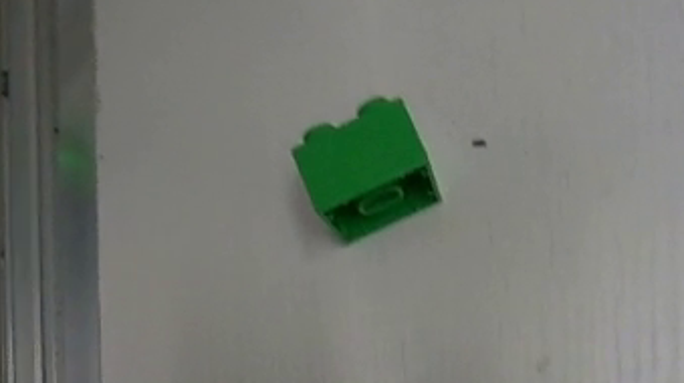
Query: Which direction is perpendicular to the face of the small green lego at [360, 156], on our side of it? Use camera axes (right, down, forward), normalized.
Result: [-0.19, -0.32, -0.93]
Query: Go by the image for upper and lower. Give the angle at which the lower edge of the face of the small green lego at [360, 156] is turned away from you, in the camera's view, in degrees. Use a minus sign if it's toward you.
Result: -21
